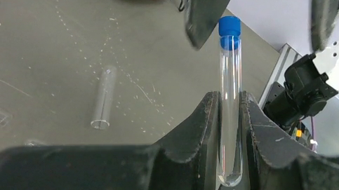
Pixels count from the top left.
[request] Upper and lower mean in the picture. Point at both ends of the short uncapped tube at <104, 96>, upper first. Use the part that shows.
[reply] <110, 65> and <98, 129>
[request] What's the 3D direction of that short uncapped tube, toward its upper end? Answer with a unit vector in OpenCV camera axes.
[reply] (-0.01, -0.80, 0.60)
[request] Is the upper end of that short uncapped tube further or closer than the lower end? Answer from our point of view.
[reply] further
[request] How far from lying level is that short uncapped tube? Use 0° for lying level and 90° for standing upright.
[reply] 1°
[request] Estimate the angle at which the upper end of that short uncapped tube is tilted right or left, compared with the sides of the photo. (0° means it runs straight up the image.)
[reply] 11° right
